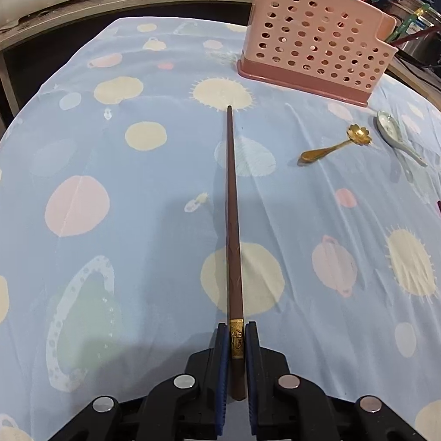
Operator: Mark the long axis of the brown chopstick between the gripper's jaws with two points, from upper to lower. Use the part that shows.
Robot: <228, 105> and <239, 401>
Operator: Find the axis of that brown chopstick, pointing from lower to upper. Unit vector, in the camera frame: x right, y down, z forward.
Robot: (0.00, -0.78, 0.62)
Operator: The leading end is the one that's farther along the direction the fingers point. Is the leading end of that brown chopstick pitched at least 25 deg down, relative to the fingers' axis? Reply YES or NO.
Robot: NO
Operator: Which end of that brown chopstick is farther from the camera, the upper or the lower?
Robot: The upper end.
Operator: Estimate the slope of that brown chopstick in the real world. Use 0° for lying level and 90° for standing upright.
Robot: 4 deg.
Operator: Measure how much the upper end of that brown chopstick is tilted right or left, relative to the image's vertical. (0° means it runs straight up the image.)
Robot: Left by 2 deg.
